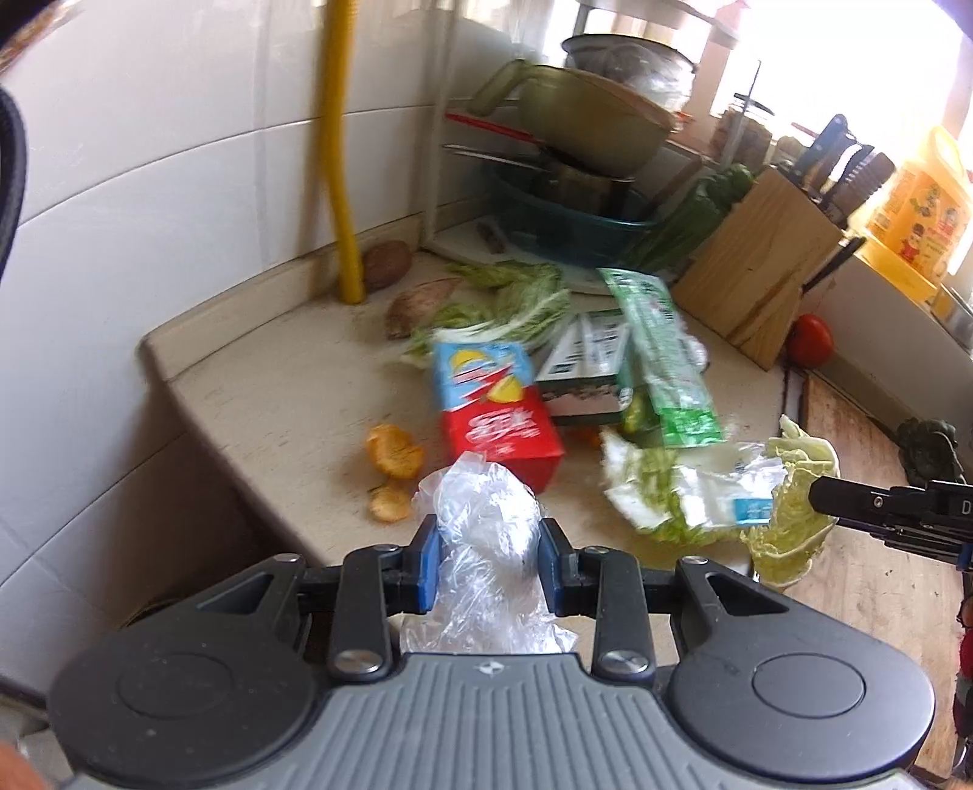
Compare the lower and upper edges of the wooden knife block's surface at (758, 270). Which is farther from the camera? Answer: lower
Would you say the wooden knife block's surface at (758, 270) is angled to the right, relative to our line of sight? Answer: no
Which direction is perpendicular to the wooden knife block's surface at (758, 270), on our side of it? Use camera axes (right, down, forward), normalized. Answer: x=-0.69, y=0.41, z=-0.59
